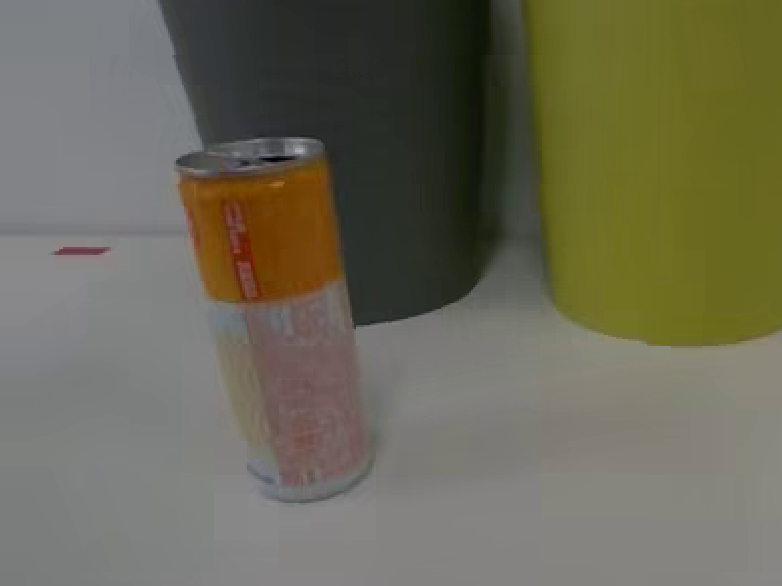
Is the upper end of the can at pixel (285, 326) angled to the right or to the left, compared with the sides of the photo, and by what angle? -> Left by 9 degrees
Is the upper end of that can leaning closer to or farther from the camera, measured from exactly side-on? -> Closer
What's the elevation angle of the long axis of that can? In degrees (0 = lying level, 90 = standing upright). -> 89 degrees
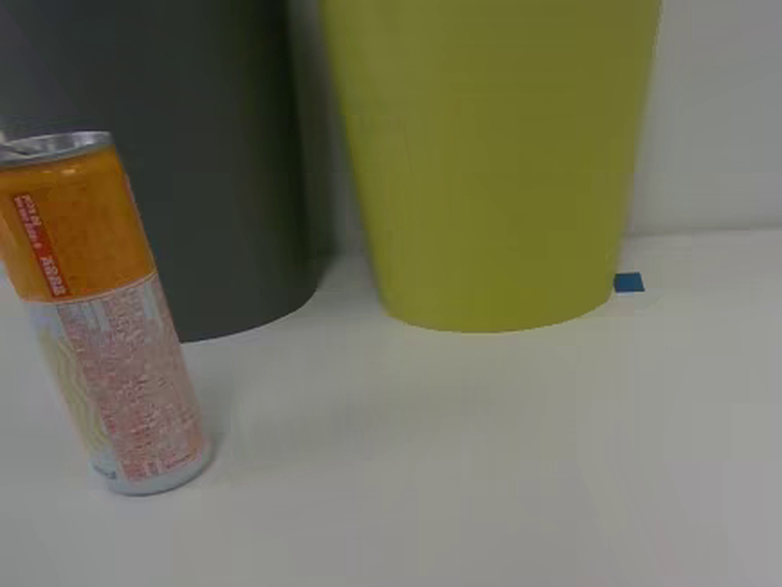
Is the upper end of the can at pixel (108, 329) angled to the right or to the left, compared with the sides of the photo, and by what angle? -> Left by 19 degrees
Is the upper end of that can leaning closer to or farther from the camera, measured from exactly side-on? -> Closer
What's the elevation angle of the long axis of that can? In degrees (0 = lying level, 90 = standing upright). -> 88 degrees
